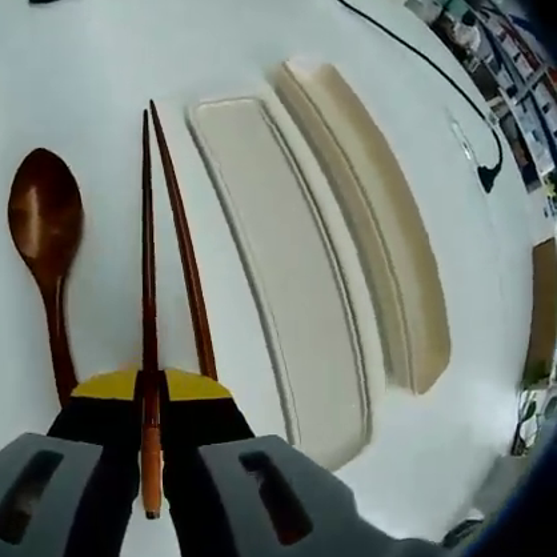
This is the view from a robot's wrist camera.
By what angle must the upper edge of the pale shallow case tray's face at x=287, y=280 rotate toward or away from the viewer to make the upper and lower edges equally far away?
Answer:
Turn it toward the viewer by 9°.
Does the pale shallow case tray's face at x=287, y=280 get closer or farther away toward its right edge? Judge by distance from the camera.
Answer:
Farther away.
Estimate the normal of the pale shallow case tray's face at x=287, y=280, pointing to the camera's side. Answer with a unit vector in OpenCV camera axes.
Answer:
(0.43, -0.14, -0.89)
